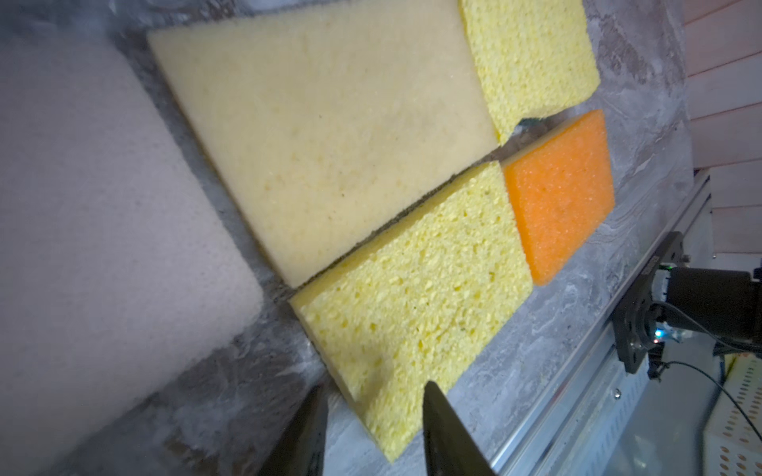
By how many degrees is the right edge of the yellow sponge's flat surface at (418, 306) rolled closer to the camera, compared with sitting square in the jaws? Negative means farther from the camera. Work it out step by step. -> Normal (right, down, forward): [0.54, 0.04, -0.84]
Line between the fingertips: [1.00, 0.00, 0.02]
Result: -31
